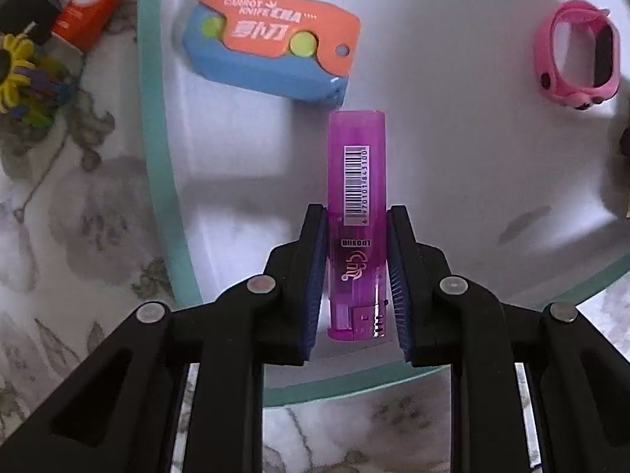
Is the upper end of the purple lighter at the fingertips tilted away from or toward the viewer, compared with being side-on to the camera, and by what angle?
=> 6 degrees toward
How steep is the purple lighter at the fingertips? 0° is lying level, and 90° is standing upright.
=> 1 degree
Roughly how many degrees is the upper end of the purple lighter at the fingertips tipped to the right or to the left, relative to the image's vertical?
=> 0 degrees
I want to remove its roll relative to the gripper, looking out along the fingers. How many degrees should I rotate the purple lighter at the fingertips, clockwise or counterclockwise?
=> 0 degrees
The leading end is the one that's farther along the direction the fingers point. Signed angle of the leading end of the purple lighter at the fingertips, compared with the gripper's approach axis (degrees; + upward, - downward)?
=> 63
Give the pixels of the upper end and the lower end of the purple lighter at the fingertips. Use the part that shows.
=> <356, 111> and <356, 340>
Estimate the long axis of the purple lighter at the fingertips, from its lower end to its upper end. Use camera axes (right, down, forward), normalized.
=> (0.00, -0.99, -0.12)
